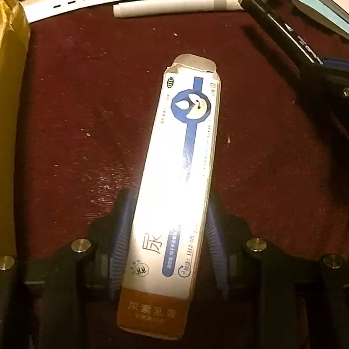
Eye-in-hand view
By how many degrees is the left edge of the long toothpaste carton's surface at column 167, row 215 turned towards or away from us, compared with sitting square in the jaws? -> Away by 3°.
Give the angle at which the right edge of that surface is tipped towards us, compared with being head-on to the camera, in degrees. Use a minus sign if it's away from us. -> 2
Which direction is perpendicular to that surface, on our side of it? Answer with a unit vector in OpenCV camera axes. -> (-0.01, -0.27, -0.96)
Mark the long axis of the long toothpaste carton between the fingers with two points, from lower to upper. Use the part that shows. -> column 145, row 335 and column 197, row 55
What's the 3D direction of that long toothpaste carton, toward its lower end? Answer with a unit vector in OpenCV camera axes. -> (-0.17, 0.95, -0.26)
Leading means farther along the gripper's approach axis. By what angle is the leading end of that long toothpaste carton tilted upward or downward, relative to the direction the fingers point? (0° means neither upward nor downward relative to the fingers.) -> Up by 50°.
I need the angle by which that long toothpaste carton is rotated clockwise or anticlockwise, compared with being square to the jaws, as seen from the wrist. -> Clockwise by 13°.
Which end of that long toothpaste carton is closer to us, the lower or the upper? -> Lower.
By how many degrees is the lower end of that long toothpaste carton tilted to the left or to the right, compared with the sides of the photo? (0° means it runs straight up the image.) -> Left by 10°.
